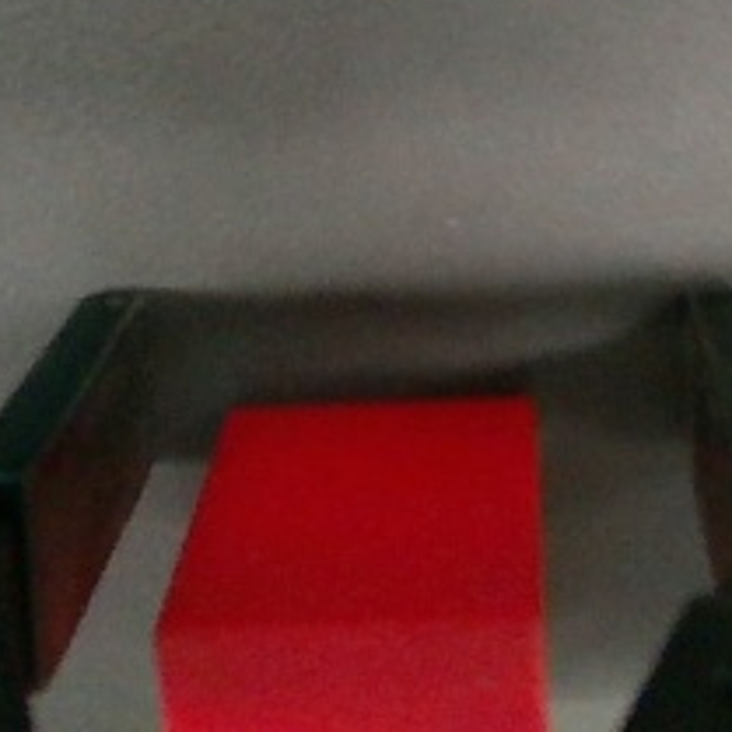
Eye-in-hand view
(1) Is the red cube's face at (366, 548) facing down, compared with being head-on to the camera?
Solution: no
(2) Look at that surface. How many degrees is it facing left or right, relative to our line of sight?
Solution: 6° left
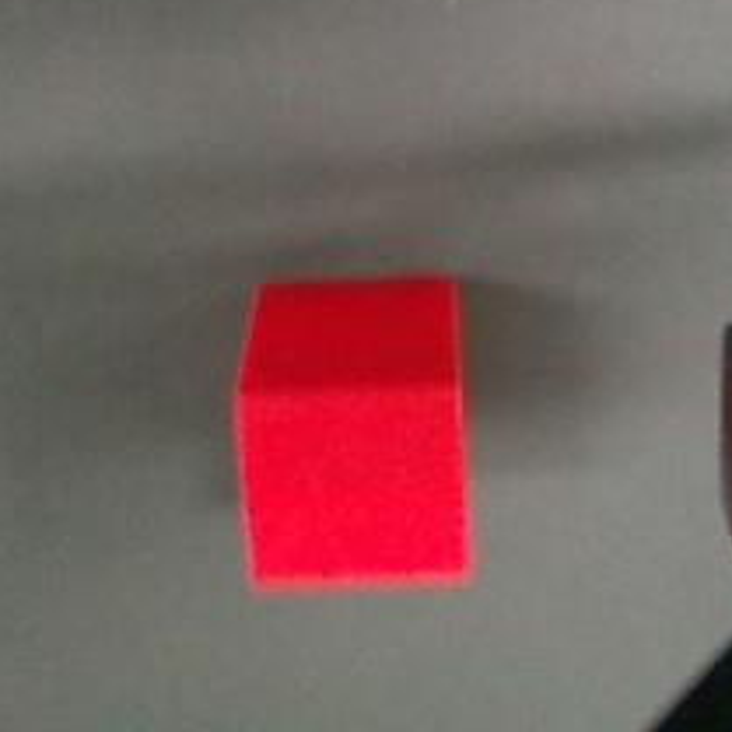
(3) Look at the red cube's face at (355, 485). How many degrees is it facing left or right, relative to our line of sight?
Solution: 1° left
